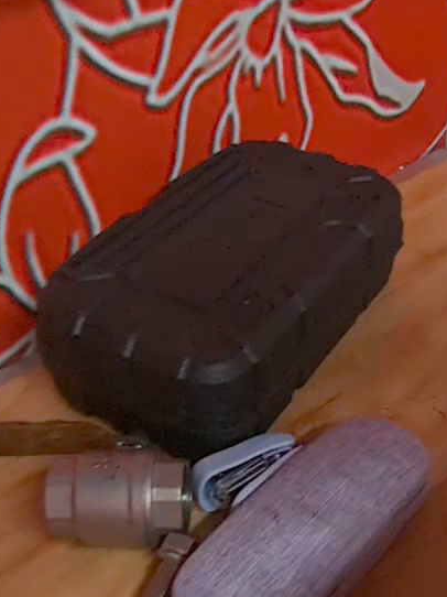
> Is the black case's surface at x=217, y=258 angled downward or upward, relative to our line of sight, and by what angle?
Up by 59 degrees
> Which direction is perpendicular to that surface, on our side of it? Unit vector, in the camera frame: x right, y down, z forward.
x=-0.01, y=-0.83, z=-0.56
